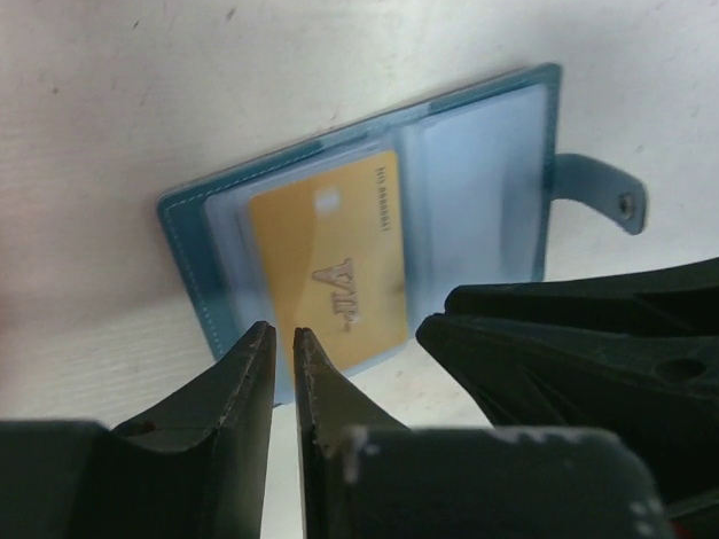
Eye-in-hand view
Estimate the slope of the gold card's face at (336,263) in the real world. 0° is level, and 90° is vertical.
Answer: 3°.
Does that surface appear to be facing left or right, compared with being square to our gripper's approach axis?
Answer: Right.
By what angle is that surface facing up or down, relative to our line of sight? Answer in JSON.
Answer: {"direction": "down", "degrees": 26}
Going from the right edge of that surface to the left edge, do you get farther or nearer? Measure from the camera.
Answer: Nearer.
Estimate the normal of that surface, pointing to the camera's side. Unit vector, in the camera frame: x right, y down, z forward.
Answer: x=0.47, y=0.40, z=-0.78
